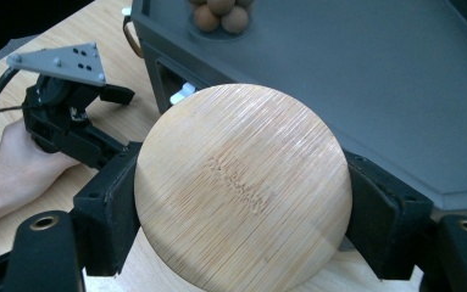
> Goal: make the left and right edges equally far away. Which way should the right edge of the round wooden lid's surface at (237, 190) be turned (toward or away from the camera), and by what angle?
Turn it toward the camera by 5 degrees
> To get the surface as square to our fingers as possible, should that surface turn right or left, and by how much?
0 degrees
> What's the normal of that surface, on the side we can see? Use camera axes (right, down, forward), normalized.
[0.08, -0.20, -0.98]
